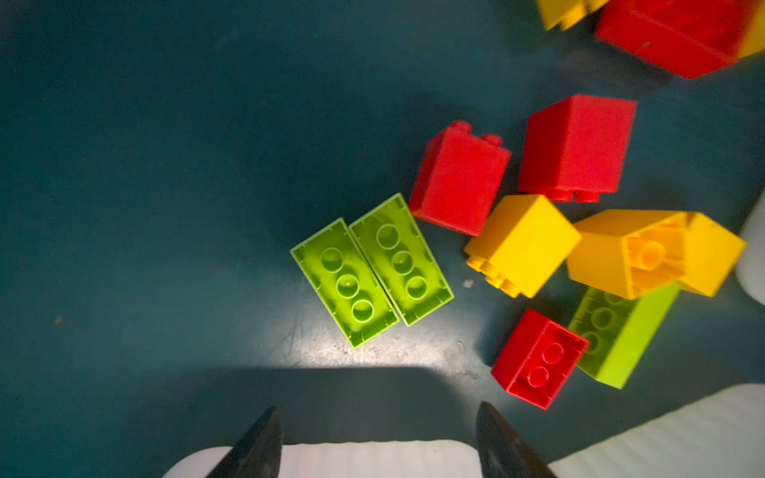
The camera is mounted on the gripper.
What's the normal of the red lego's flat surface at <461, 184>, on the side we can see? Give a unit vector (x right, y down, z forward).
x=0.08, y=0.17, z=-0.98
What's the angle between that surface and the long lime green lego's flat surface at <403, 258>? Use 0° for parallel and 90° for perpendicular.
4°
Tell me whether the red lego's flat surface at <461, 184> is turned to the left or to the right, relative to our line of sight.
To the right
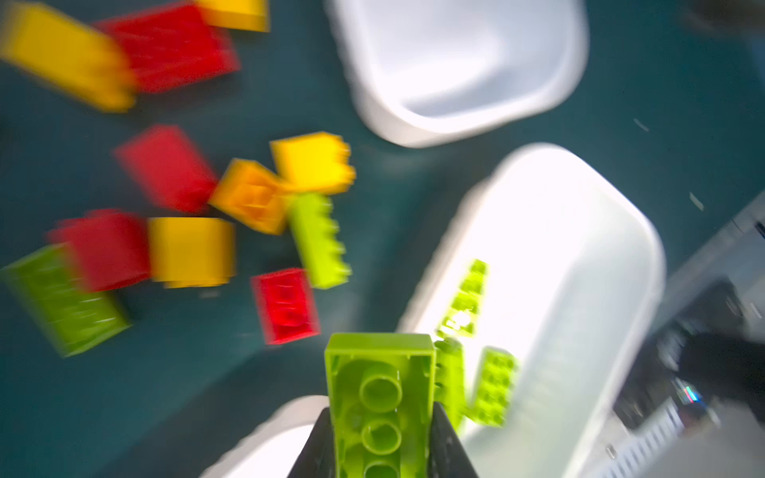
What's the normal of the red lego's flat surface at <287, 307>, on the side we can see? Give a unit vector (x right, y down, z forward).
x=0.18, y=-0.01, z=-0.98
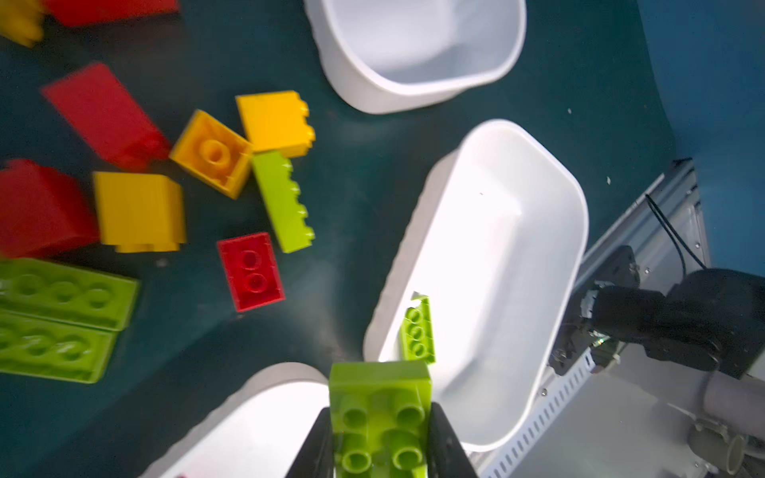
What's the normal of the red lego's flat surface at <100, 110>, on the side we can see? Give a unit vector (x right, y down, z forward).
x=0.35, y=0.05, z=-0.94
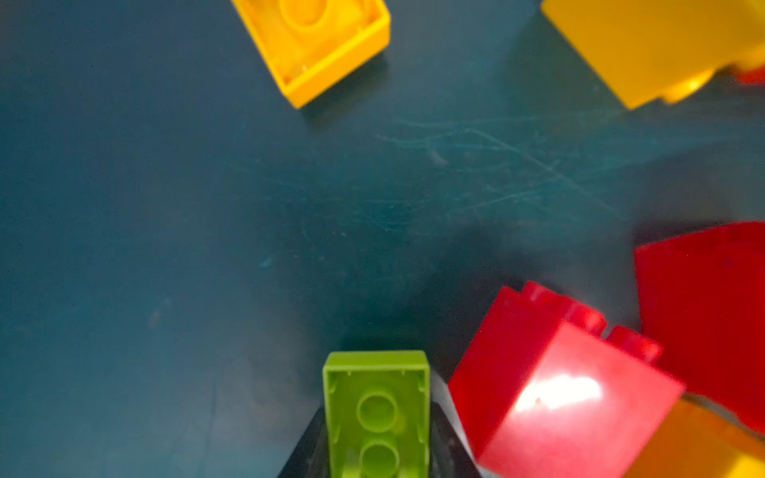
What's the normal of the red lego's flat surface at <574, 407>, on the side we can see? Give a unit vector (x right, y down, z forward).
x=-0.05, y=0.09, z=-0.99
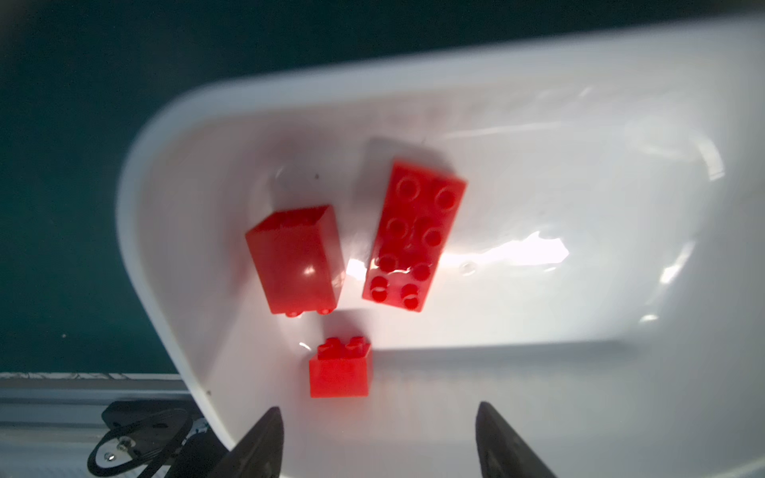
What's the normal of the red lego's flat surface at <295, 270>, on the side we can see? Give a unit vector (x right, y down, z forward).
x=-0.01, y=0.38, z=-0.93
